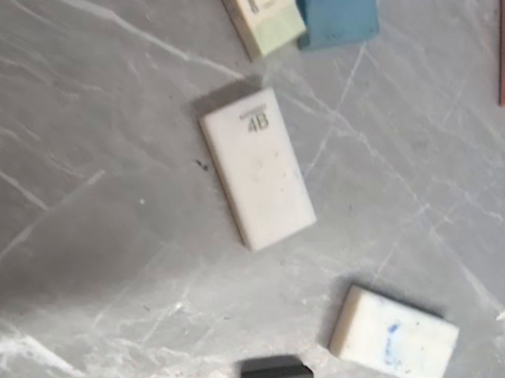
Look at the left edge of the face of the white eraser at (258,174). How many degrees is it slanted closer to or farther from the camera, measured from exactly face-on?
Closer by 17 degrees
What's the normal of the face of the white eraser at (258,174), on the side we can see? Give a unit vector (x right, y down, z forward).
(0.27, 0.05, -0.96)
